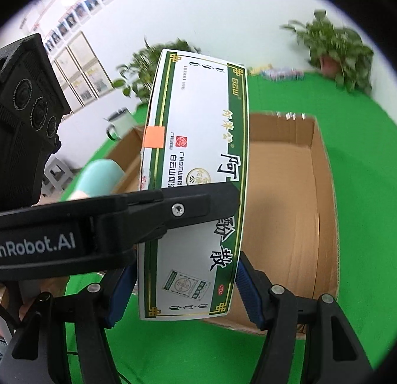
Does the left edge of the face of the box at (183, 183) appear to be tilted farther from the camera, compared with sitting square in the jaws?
No

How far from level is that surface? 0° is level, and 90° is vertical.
53°

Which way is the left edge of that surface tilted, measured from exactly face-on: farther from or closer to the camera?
Closer

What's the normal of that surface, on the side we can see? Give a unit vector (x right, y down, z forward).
[0.25, 0.01, -0.97]

